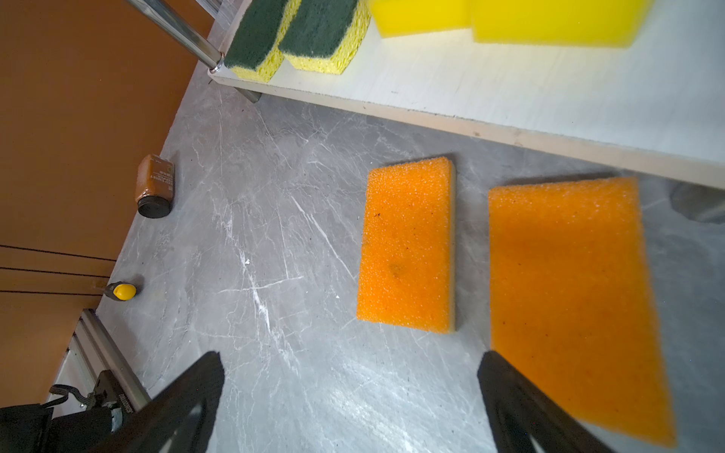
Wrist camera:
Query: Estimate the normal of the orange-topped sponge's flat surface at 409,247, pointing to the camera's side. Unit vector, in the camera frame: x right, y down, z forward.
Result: (-0.49, -0.25, -0.84)
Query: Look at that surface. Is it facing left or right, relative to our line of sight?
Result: Left
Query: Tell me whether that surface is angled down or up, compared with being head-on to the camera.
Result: Up
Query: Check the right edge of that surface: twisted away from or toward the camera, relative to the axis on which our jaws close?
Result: Toward the camera
